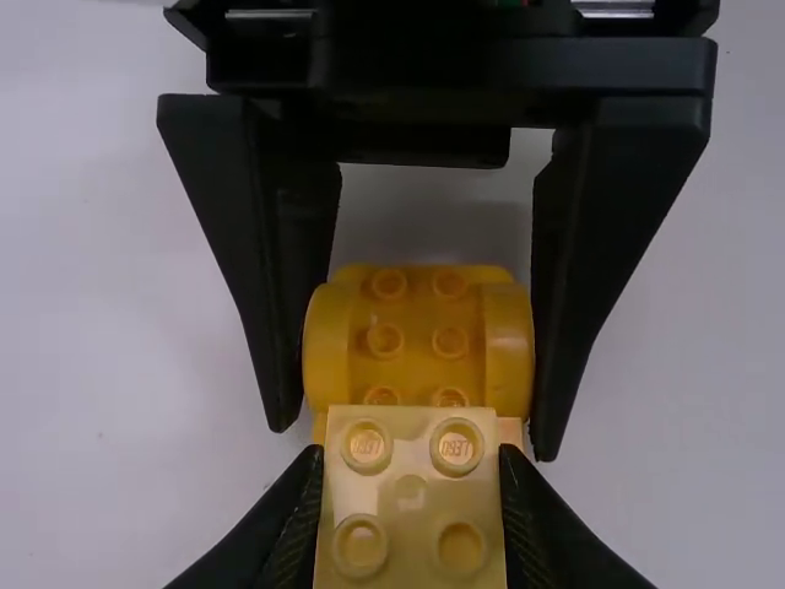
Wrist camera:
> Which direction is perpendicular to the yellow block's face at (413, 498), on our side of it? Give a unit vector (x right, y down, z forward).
(-0.07, -0.38, -0.92)
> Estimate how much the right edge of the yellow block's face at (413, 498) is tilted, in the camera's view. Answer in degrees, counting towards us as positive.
2
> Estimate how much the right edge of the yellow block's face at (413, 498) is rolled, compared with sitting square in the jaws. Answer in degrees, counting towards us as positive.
2
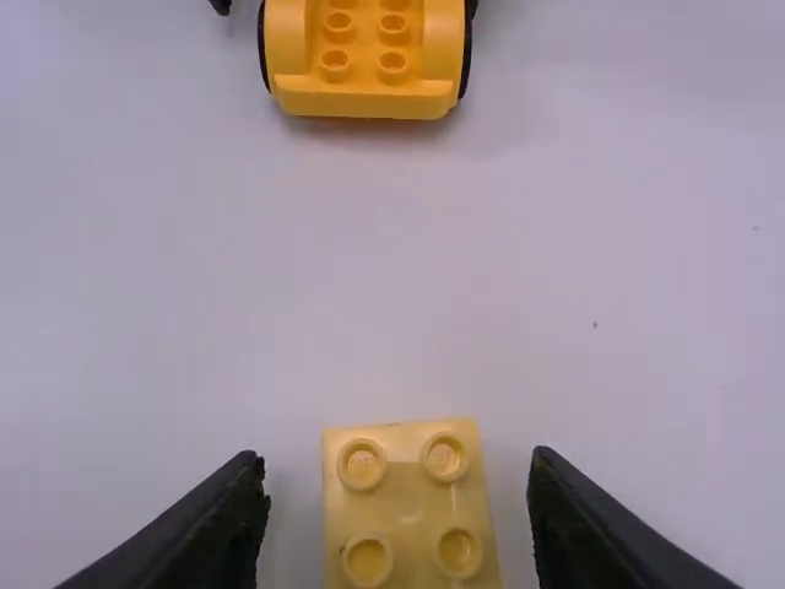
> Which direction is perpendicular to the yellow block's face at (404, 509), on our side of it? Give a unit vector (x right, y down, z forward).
(0.07, -0.41, -0.91)
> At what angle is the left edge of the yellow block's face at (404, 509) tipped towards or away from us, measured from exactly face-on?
towards by 5°
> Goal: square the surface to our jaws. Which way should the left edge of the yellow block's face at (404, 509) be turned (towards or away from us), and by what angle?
turn it away from us by 5°
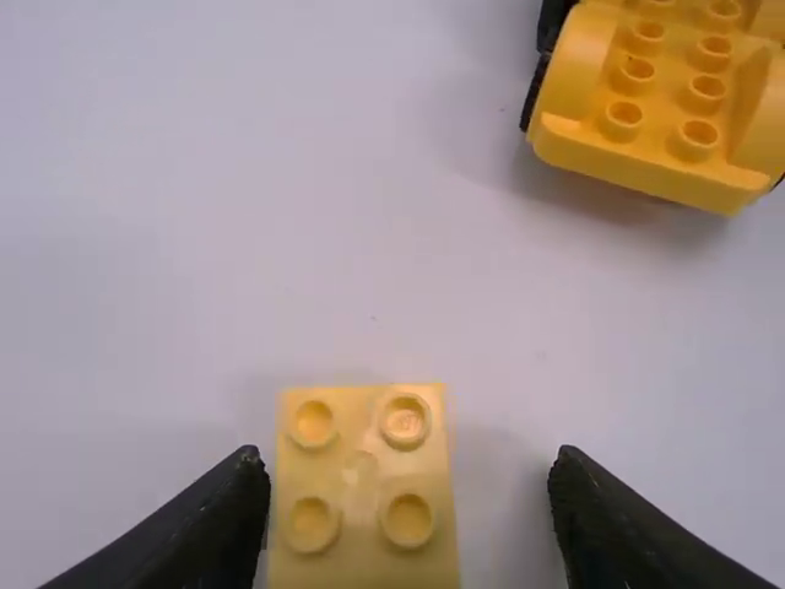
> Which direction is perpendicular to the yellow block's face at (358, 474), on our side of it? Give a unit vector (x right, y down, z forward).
(0.11, -0.54, -0.83)
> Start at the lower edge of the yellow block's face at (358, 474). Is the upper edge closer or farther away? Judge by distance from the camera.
farther away
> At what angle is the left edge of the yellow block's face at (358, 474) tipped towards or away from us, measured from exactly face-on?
towards by 3°
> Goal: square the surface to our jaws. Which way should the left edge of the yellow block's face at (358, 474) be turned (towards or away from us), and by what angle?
turn it away from us by 8°
